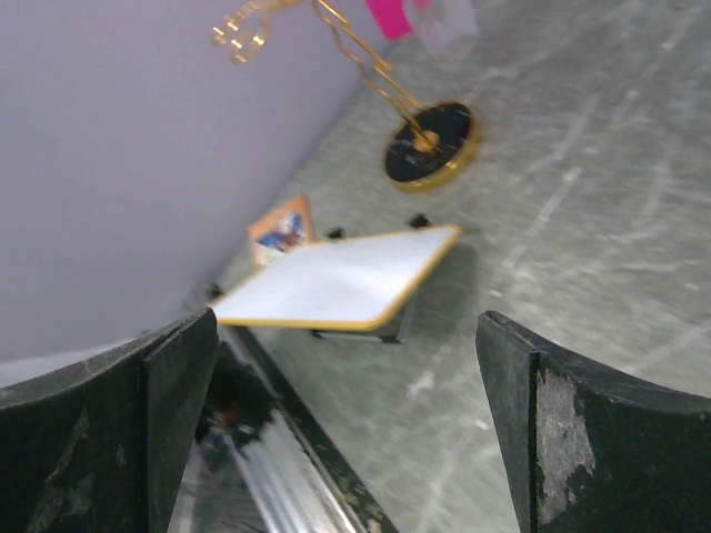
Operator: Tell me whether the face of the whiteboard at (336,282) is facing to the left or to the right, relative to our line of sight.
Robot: left
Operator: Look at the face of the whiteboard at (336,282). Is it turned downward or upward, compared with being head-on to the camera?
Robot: up
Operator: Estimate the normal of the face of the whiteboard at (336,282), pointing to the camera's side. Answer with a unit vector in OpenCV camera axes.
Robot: x=-0.35, y=-0.88, z=-0.34
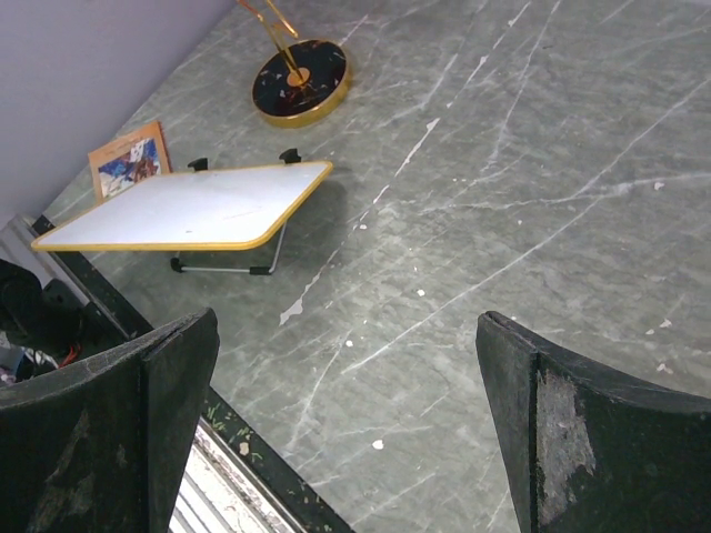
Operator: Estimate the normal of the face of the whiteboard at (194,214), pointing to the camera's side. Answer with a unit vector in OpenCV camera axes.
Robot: x=-0.17, y=-0.84, z=-0.51
